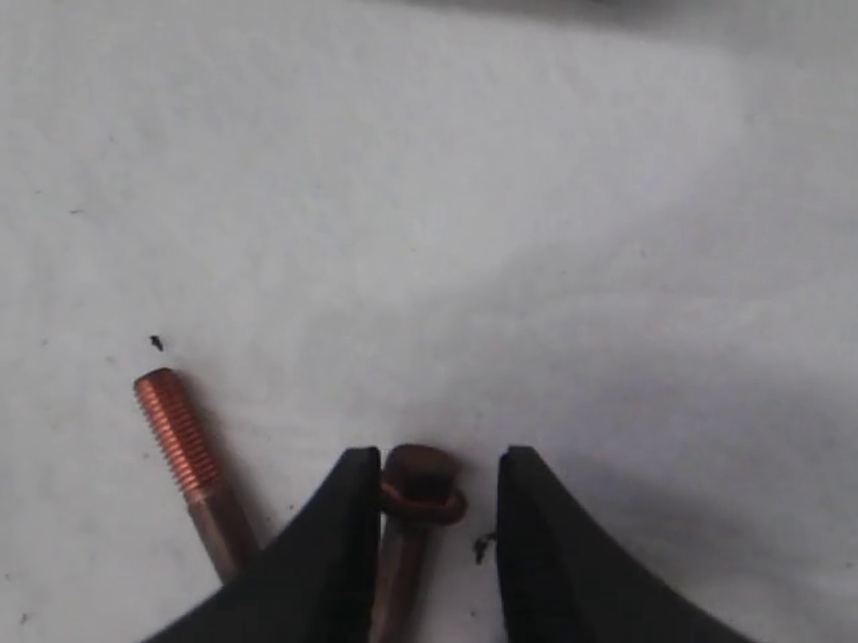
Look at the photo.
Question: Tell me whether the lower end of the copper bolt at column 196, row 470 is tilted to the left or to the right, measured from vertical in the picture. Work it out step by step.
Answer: Ends: lower column 242, row 572; upper column 151, row 372
Result: Right.

